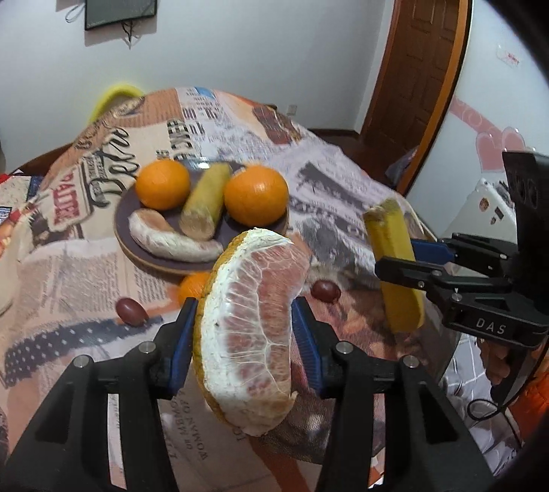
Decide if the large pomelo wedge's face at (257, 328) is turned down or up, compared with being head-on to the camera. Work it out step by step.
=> Normal (right, down, forward): x=0.58, y=-0.49, z=-0.65
Result: Up
